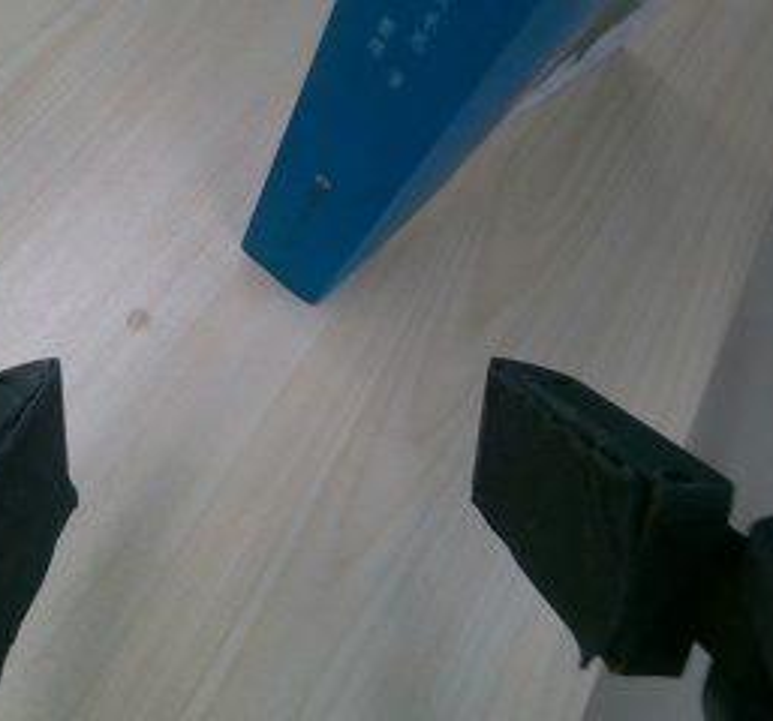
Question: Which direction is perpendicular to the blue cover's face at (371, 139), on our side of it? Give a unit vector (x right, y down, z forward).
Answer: x=-0.51, y=0.70, z=-0.50

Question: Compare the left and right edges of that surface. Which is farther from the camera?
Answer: Left

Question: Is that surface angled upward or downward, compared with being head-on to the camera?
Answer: Down

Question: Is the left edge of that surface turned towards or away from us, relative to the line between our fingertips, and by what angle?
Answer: Away by 38°

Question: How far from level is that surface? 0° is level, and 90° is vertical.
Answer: 90°

